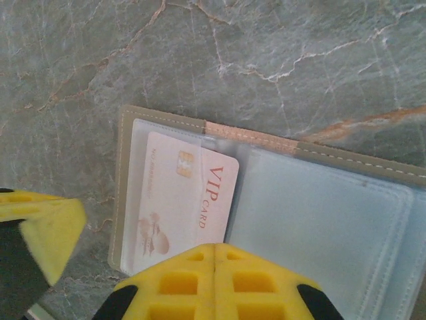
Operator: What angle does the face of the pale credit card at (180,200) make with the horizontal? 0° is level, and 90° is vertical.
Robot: 2°.
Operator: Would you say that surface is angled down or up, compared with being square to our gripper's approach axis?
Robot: Up.
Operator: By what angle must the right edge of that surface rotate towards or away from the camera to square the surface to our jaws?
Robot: Turn it away from the camera by 32°.
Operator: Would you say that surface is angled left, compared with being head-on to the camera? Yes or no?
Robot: Yes.
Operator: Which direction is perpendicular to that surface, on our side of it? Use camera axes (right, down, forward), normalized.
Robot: (-0.54, 0.05, -0.84)
